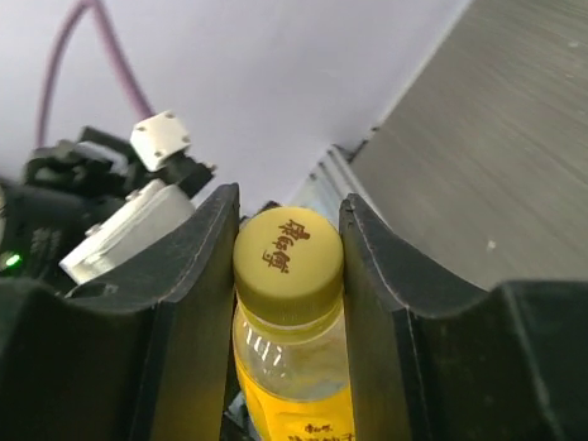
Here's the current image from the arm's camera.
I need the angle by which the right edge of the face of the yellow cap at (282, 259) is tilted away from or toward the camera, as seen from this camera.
2° toward.
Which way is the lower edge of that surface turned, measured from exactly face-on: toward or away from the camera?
Toward.
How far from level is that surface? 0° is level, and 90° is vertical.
52°.
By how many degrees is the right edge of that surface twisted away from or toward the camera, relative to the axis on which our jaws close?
0°.
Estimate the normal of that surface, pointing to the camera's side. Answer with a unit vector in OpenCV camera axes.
[-0.01, -0.51, -0.86]
